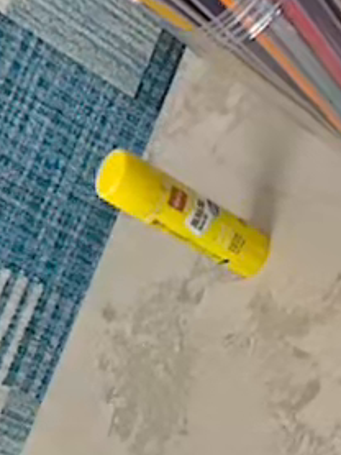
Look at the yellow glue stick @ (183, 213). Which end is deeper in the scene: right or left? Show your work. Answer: Ends: right (265, 260); left (100, 166)
Axis, left to right (right, down, forward): [0.77, 0.40, 0.49]
Result: Right.
